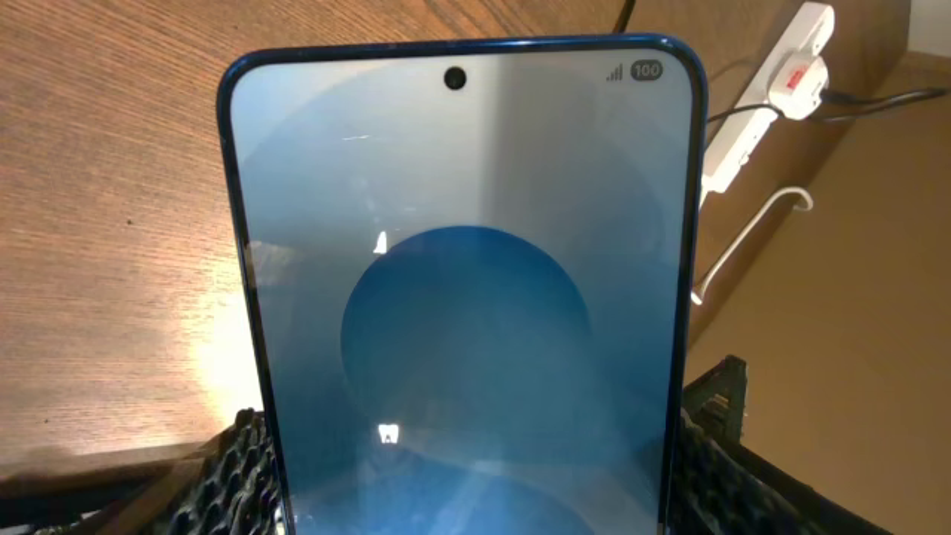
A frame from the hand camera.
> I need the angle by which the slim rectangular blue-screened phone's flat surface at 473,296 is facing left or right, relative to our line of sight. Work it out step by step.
Normal (right, down, forward): [-0.02, 0.25, -0.97]
Result: Left by 2°.
